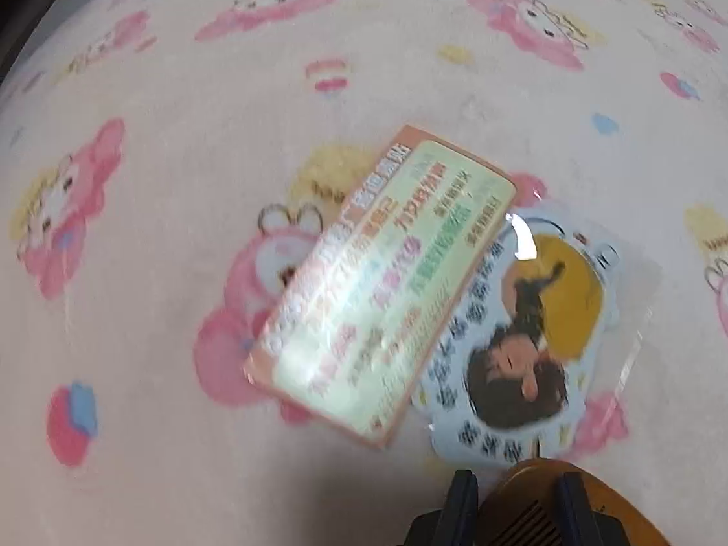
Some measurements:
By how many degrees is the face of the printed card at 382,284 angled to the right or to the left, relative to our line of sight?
1° to the left
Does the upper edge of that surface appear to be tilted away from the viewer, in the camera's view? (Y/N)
Y
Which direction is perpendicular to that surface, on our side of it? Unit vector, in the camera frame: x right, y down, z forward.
x=-0.05, y=-0.42, z=-0.91
